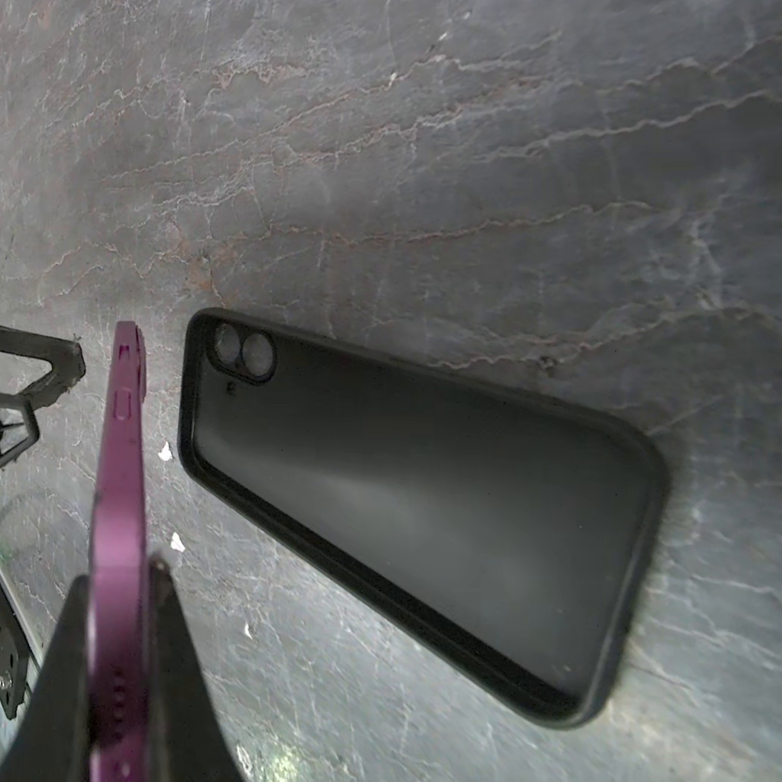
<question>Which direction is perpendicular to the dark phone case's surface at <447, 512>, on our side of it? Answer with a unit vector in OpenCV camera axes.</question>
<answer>x=-0.47, y=0.10, z=-0.88</answer>
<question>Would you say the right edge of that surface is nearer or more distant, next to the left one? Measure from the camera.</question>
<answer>Nearer.</answer>
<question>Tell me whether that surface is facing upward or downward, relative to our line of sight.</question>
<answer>Down.</answer>
